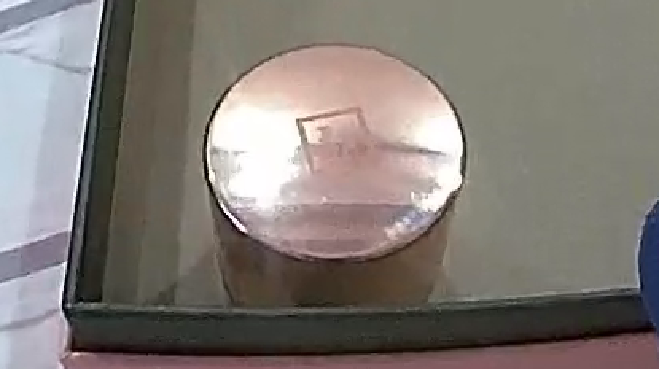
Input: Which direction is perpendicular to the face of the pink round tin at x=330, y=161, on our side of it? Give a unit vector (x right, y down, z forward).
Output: [0.03, -0.50, -0.87]
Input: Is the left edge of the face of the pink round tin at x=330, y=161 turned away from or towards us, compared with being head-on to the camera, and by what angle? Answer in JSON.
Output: {"direction": "towards", "degrees": 2}
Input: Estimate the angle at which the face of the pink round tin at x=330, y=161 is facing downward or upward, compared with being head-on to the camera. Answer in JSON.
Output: {"direction": "up", "degrees": 31}
